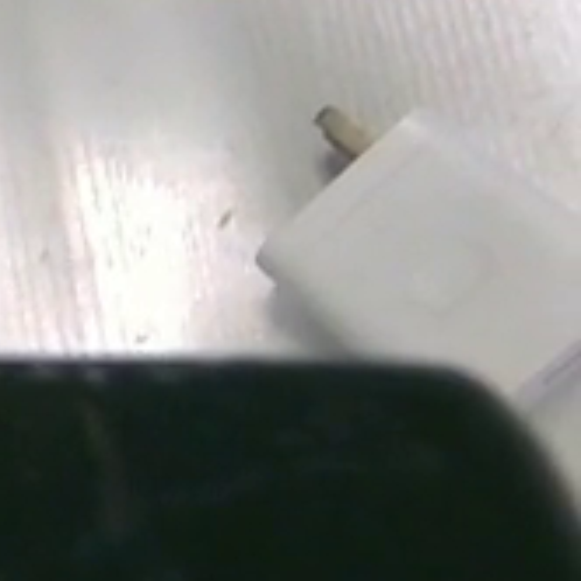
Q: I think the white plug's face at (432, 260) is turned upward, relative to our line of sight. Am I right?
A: yes
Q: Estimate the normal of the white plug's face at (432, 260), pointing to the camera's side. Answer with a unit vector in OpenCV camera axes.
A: x=-0.16, y=-0.17, z=-0.97
